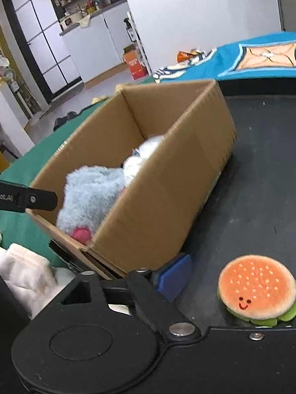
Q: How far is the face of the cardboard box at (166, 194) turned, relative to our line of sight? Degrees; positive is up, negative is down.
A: -8
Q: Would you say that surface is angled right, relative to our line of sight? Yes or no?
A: yes
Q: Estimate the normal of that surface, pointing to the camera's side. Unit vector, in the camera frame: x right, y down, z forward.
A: x=0.67, y=0.10, z=-0.74
